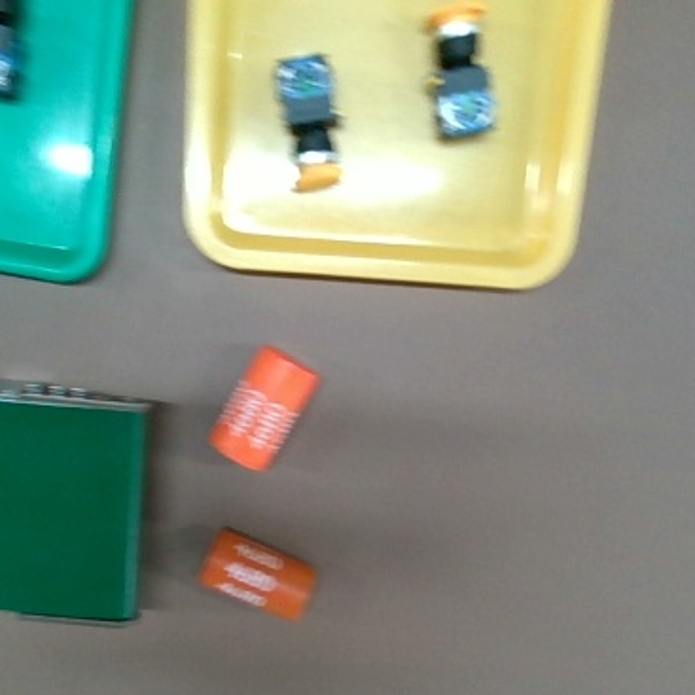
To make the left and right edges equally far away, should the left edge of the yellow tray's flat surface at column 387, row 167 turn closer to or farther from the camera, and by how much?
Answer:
turn it farther from the camera by 8 deg
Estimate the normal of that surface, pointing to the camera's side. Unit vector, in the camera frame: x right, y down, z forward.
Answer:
x=0.08, y=0.09, z=-0.99
